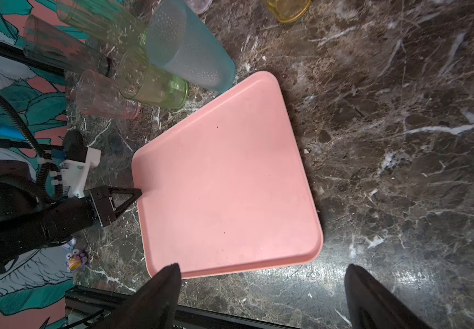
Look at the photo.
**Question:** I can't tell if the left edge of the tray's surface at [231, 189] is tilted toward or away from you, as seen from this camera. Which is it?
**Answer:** Away.

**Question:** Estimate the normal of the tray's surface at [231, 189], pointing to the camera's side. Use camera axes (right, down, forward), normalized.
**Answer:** x=-0.56, y=-0.05, z=-0.82

